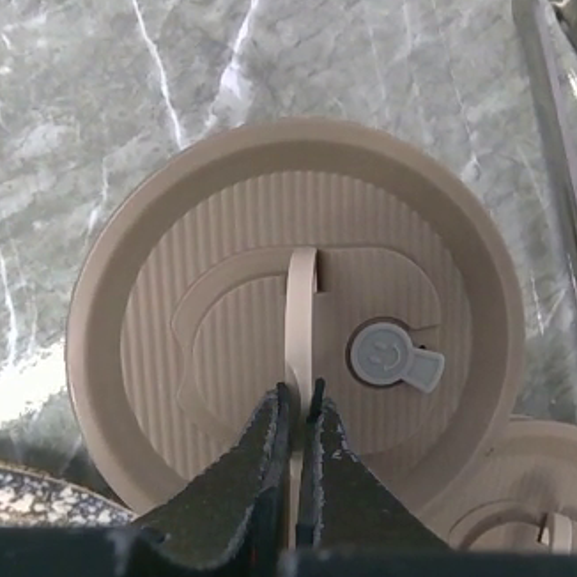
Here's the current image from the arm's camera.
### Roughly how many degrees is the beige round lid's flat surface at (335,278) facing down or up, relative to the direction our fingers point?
up by 42°

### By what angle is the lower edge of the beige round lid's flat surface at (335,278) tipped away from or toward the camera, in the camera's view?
away by 4°

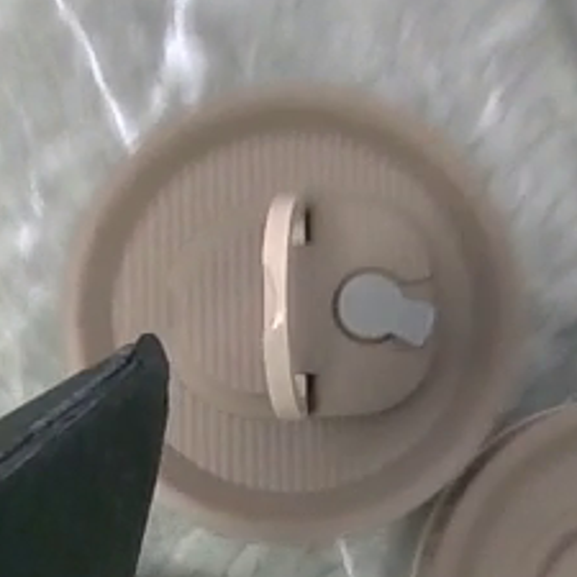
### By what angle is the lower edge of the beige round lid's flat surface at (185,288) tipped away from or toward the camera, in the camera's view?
toward by 6°

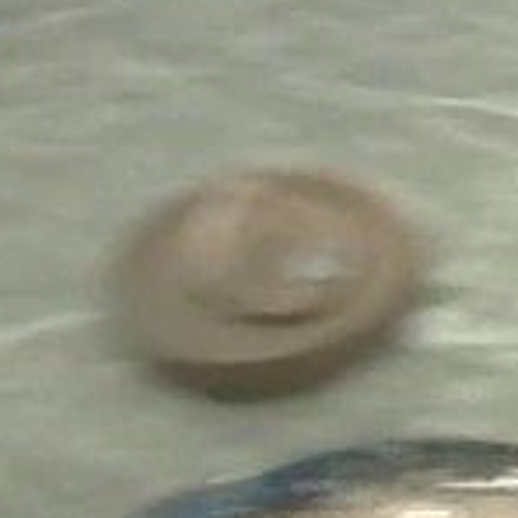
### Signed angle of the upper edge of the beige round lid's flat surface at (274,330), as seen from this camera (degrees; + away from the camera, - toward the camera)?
44

